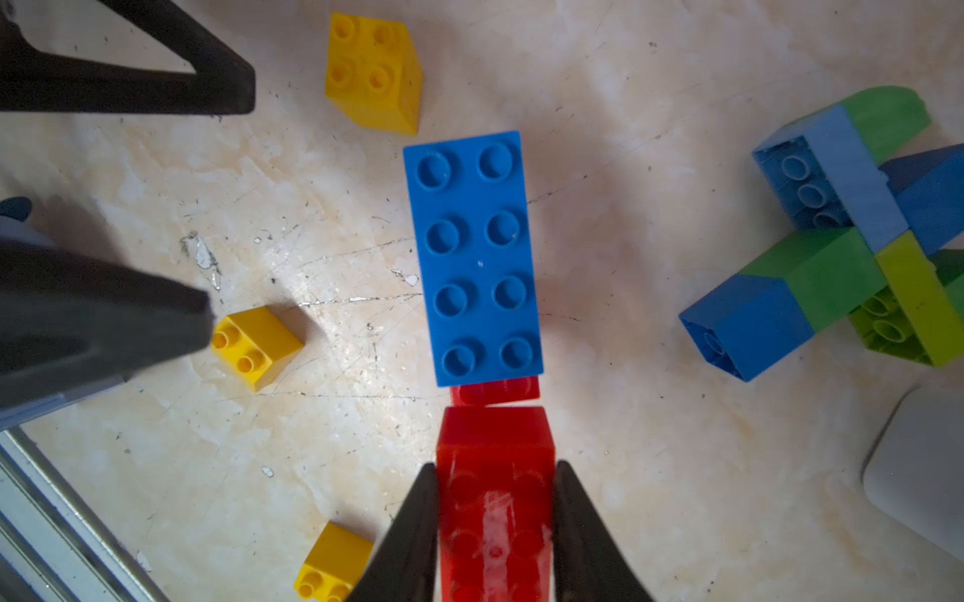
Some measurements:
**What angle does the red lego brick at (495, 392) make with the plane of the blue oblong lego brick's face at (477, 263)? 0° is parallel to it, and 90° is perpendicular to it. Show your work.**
Ends: right (539, 387); left (450, 397)
Axis, left to right (right, down, forward): [0.99, -0.11, -0.03]
Other normal: [0.00, 0.15, -0.99]
Result: 1 deg

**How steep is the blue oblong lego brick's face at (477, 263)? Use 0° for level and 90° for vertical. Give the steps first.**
Normal (right, down, forward): [0.00, 0.15, -0.99]
Up: [-0.02, 0.13, -0.99]
Result: 1 deg

